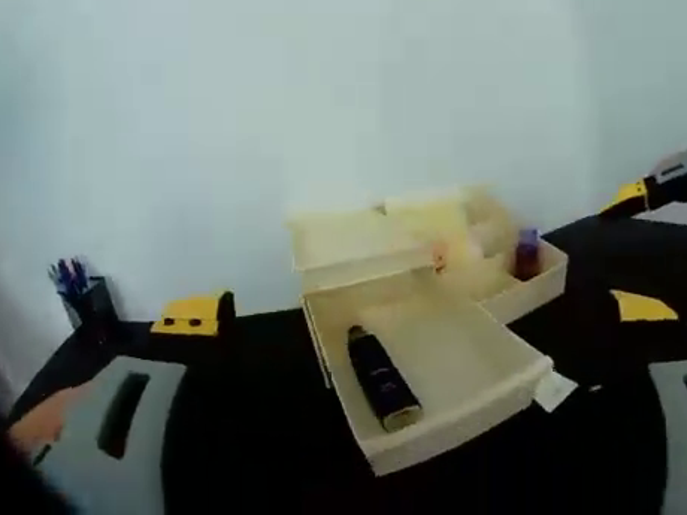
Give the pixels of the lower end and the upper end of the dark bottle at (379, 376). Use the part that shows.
(407, 425) and (352, 326)
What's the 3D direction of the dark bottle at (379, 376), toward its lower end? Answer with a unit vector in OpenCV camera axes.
[0.23, 0.40, -0.89]
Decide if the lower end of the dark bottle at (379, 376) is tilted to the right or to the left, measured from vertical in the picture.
to the right
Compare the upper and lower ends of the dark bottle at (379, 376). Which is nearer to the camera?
the lower end
